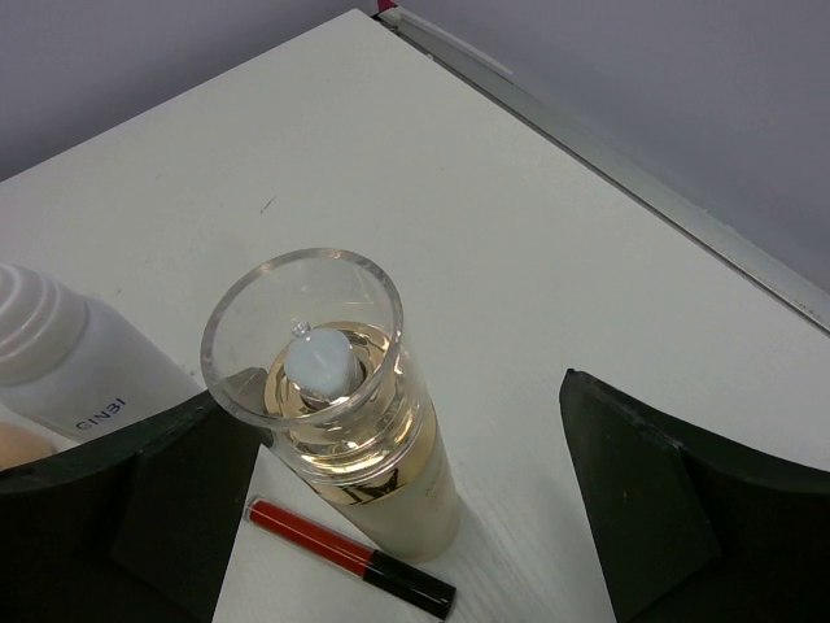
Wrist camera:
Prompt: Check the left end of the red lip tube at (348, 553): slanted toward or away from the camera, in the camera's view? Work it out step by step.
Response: Ends: left (248, 504); right (452, 603)
Axis, right to left (right, down, forward): (-0.90, -0.25, 0.34)
Result: Away.

